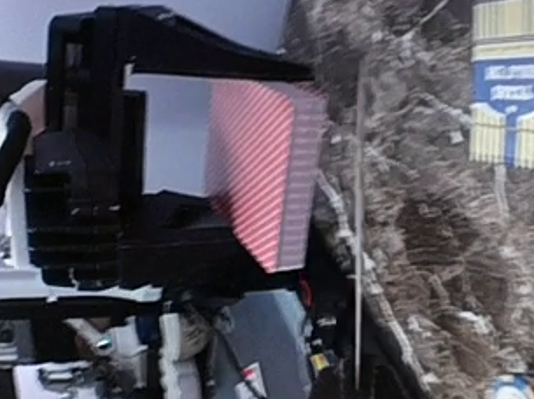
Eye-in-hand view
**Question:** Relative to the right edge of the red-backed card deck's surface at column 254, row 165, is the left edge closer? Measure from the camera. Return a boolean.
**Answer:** false

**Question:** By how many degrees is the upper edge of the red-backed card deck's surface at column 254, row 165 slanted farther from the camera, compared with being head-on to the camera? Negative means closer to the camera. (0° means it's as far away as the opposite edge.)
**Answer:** -1

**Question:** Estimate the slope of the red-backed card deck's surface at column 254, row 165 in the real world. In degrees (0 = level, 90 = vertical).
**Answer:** 3 deg

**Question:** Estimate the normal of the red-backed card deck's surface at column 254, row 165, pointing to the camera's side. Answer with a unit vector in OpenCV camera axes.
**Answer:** (-0.92, 0.04, -0.39)

